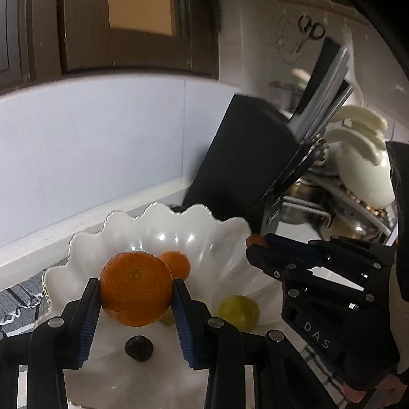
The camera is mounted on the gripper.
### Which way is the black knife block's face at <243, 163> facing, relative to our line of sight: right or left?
Left.

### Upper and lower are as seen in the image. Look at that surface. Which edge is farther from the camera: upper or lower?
The lower edge.

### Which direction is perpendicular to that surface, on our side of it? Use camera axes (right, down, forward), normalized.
(-0.67, 0.28, -0.69)

